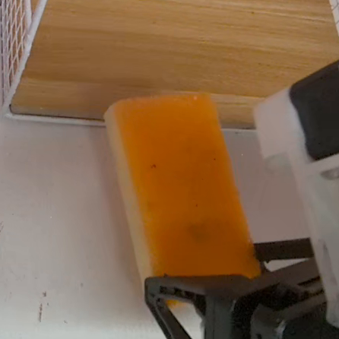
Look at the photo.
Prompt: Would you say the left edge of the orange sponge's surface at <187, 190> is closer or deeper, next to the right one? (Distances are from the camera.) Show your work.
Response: Normal (right, down, forward): x=0.53, y=-0.24, z=-0.81
Result: Closer.

